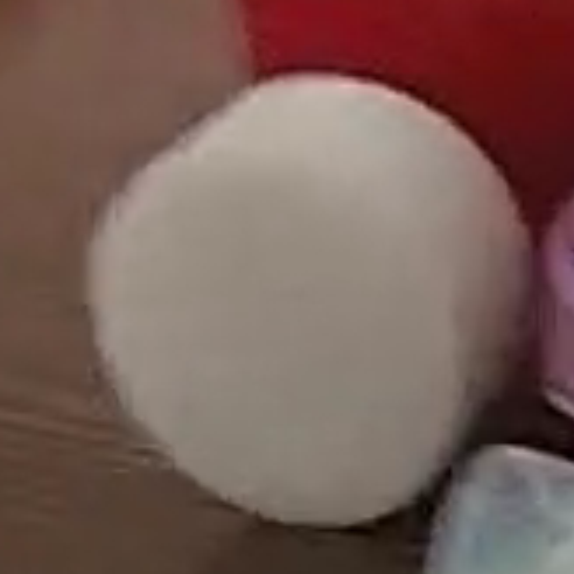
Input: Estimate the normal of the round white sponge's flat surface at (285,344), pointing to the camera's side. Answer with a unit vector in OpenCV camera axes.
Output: (-0.51, 0.32, -0.80)
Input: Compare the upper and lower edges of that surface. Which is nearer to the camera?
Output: upper
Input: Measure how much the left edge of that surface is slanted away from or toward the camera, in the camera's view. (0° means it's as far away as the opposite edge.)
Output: away by 33°
